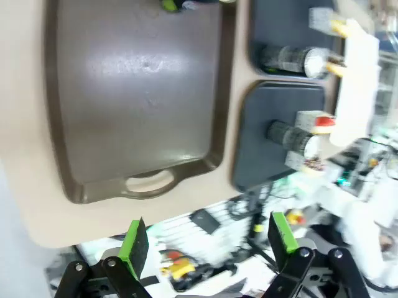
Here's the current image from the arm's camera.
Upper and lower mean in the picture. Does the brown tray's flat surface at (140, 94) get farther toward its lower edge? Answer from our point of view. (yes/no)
Yes
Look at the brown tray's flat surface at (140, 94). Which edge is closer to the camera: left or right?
The left edge
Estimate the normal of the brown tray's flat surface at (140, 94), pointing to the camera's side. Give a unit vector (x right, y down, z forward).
x=0.51, y=0.37, z=-0.78
